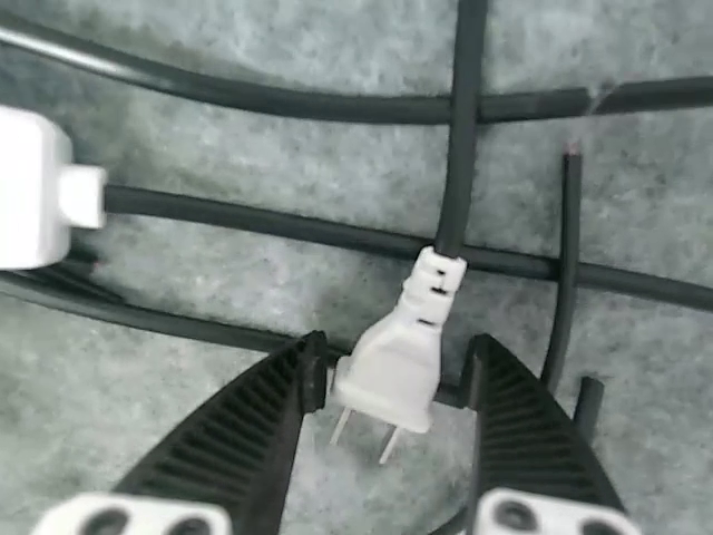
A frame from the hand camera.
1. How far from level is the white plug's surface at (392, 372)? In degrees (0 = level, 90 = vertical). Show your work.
Normal (right, down, forward): x=-0.15, y=0.25, z=-0.95
Up: x=-0.01, y=0.35, z=-0.94
Result: 10°
